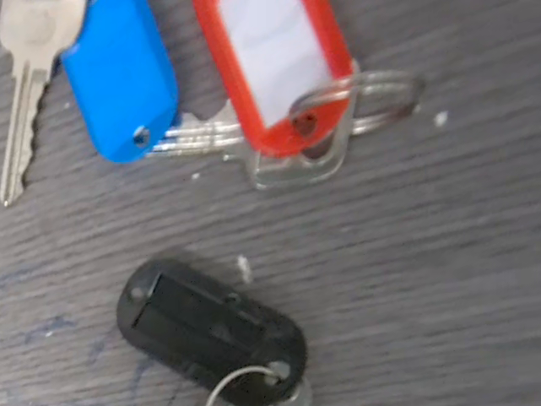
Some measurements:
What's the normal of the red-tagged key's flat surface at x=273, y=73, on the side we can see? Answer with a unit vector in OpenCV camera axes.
(0.00, -0.12, -0.99)

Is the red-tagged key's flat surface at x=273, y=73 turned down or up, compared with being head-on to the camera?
Up

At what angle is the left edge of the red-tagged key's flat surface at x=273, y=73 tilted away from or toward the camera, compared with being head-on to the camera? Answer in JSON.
{"direction": "away", "degrees": 1}

